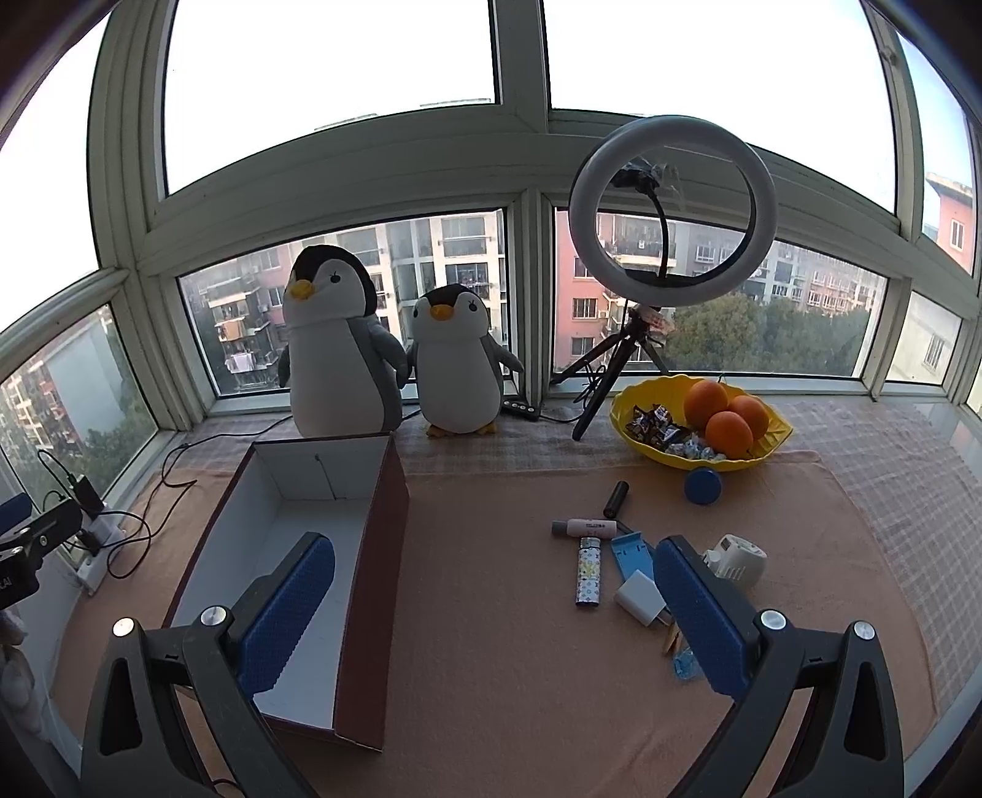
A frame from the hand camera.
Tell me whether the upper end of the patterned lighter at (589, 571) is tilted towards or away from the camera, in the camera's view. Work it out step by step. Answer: Ends: upper (590, 536); lower (587, 606)
Axis, lower to upper (right, down, forward): x=0.19, y=-0.52, z=0.83
Result: away
